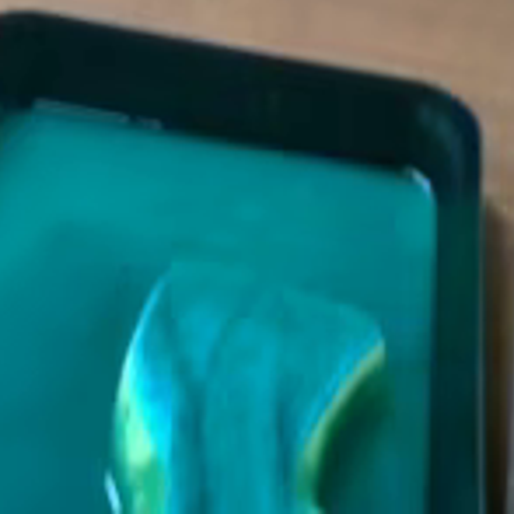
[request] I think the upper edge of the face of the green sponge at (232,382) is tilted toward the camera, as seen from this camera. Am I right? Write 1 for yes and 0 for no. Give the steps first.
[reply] Normal (right, down, forward): (0.09, -0.63, -0.77)
Result: 0
